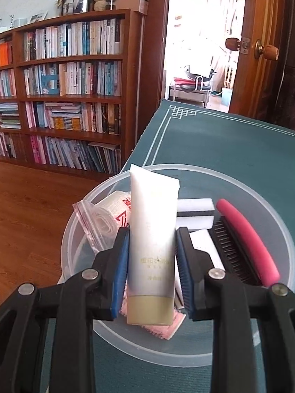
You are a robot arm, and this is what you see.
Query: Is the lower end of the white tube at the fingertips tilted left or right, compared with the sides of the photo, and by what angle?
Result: 2 degrees left
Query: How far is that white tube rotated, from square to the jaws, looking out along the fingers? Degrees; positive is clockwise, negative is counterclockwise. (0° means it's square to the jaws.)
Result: 3
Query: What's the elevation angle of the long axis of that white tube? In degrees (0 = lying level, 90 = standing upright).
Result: 29 degrees
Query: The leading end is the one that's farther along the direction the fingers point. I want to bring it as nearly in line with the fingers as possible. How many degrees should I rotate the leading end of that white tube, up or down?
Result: turn it 52 degrees down
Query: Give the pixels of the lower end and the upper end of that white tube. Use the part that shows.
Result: (149, 327) and (156, 165)
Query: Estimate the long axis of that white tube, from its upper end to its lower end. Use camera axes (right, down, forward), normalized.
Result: [-0.05, 0.95, -0.31]
